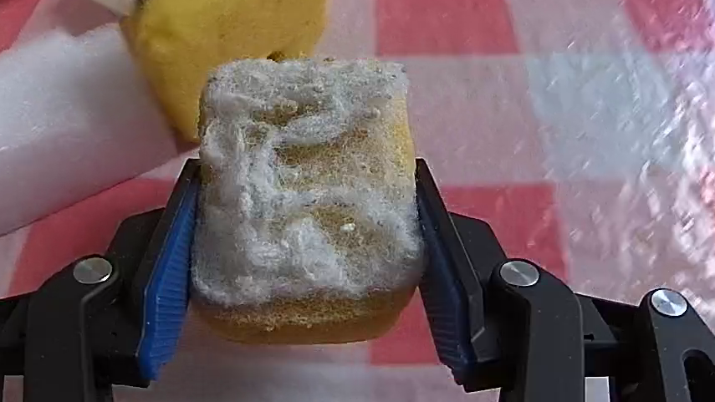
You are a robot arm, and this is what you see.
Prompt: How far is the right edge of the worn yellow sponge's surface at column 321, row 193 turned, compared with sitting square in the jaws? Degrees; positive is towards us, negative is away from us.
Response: 3

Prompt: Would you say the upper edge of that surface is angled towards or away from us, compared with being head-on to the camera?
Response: away

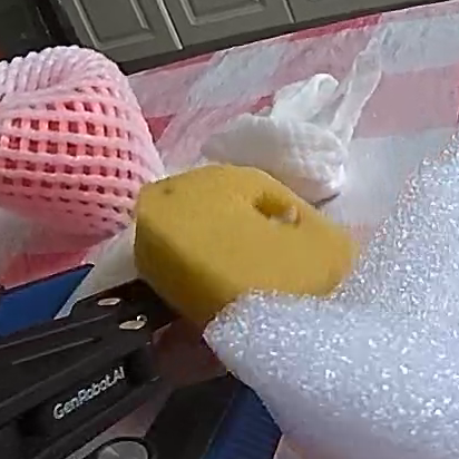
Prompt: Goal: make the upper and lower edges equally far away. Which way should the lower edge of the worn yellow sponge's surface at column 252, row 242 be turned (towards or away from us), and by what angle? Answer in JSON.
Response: {"turn": "away", "degrees": 45}

